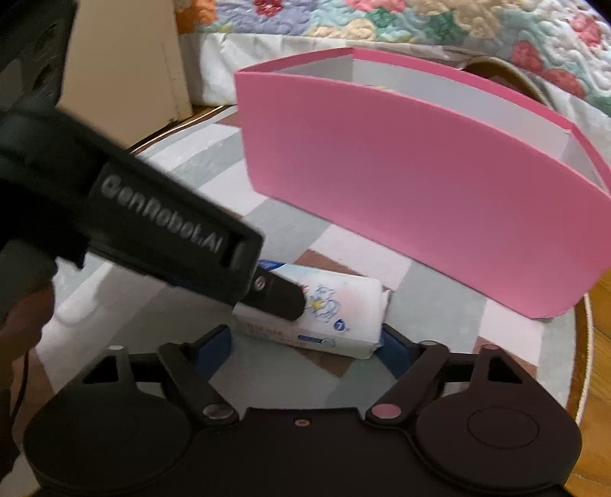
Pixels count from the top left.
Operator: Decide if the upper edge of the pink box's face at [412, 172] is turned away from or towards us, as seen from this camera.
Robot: Towards us
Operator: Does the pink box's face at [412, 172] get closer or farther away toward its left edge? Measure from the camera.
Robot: Farther away
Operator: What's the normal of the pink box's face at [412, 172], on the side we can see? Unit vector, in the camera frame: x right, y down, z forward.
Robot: (-0.56, 0.62, -0.55)
